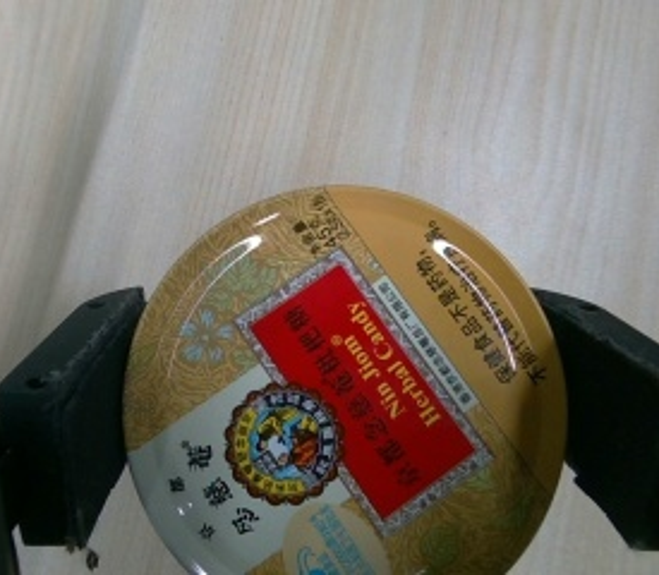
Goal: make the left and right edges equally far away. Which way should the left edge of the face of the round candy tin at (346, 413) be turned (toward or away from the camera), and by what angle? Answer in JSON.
{"turn": "away", "degrees": 5}
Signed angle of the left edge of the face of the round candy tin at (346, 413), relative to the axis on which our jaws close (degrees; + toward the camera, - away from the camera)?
-2
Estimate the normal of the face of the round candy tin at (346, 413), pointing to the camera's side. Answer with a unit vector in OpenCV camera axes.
x=0.05, y=-0.09, z=-1.00
